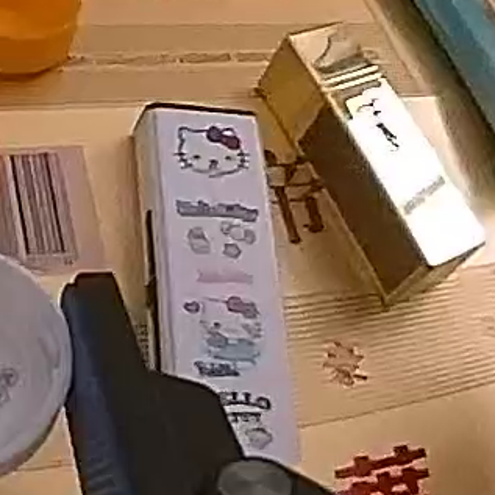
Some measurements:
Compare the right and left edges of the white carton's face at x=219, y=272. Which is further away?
right
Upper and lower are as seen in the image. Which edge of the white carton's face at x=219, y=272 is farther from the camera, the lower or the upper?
upper
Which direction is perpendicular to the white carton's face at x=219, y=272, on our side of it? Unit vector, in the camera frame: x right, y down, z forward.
(0.37, -0.44, -0.82)
